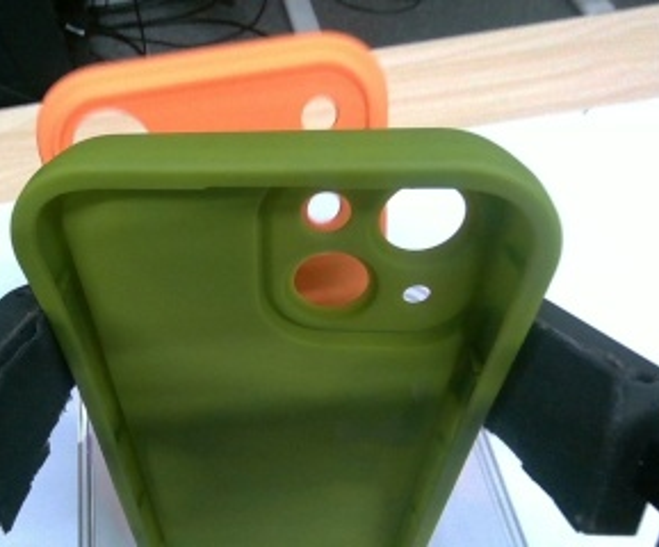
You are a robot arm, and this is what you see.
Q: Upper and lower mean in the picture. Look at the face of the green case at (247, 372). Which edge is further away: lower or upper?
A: lower
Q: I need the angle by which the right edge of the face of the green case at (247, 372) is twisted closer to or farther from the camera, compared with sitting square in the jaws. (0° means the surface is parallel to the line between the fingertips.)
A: closer by 2 degrees
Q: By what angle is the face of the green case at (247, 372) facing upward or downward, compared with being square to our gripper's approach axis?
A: down by 12 degrees
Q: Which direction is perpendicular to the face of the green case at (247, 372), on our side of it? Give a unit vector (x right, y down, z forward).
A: x=0.14, y=0.51, z=-0.85
